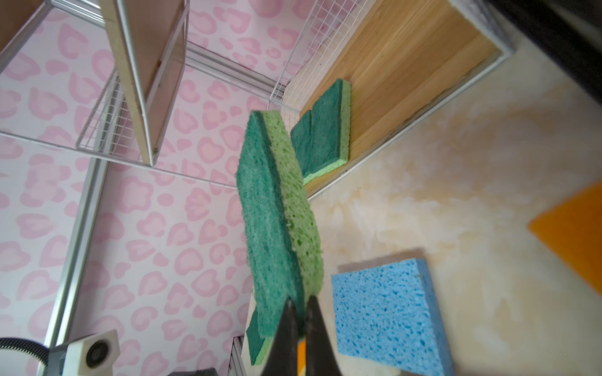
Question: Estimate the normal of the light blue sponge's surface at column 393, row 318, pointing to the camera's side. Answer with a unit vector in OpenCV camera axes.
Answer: x=-0.88, y=-0.18, z=-0.44

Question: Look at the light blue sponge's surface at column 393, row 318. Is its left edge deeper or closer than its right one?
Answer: Deeper

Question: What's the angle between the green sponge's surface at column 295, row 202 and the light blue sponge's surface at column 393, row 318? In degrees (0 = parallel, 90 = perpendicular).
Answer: 80 degrees

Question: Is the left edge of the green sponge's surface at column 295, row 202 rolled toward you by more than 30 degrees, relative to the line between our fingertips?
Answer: No

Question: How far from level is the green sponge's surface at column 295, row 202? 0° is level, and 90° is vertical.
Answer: 80 degrees

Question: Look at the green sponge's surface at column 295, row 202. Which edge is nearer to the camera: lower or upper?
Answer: Lower

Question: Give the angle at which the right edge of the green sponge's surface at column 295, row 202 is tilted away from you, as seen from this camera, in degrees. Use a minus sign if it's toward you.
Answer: 19

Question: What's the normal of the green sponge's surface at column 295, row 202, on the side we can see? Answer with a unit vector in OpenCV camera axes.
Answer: x=0.31, y=-0.53, z=-0.79

